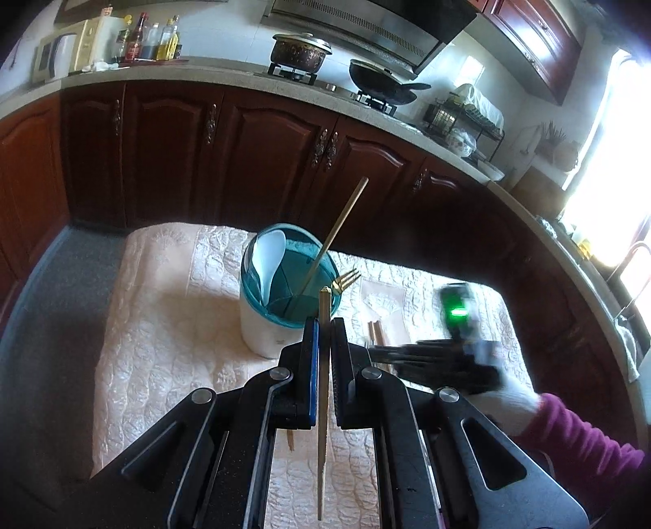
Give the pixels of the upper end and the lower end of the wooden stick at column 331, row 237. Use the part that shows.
column 366, row 176 and column 296, row 297

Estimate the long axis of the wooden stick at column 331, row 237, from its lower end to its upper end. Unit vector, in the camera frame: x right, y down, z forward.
[0.49, -0.84, -0.23]

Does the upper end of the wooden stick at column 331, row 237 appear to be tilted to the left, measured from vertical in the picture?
No.

